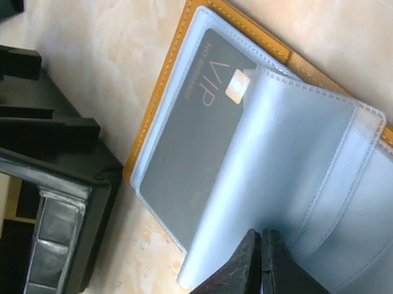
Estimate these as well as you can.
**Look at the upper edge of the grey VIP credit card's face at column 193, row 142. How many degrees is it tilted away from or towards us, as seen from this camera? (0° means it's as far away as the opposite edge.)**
0°.

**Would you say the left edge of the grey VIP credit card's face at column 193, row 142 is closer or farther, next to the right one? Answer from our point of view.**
Farther.

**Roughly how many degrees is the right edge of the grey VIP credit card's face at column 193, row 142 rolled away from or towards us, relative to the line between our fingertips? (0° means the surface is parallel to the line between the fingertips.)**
Towards by 37°.

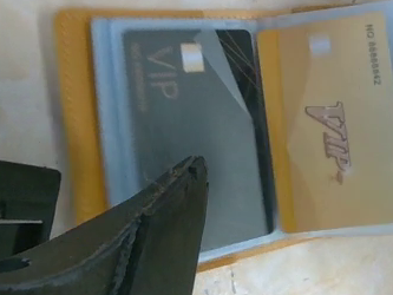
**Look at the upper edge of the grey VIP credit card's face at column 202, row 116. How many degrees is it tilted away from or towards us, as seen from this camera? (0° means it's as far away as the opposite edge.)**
Away by 4°.

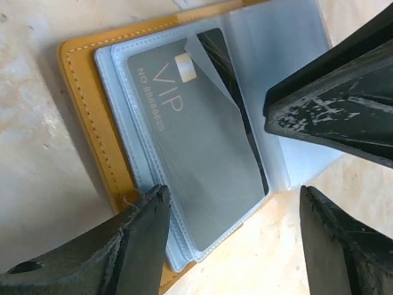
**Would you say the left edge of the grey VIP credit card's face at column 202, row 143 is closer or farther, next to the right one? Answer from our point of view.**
Closer.

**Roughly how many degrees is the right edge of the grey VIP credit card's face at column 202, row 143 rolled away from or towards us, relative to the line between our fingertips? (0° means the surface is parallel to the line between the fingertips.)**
Away by 43°.

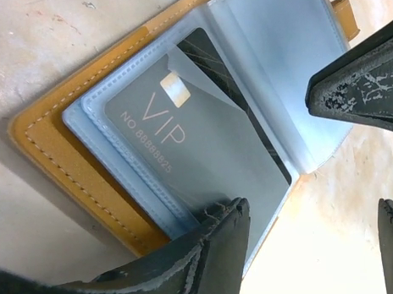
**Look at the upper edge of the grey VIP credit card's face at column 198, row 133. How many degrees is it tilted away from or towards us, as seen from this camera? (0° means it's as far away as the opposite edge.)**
Away by 8°.

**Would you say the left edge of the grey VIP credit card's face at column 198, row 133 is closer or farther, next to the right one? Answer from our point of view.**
Closer.

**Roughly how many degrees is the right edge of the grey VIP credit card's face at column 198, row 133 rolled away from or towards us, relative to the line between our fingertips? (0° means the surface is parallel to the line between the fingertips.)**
Away by 56°.

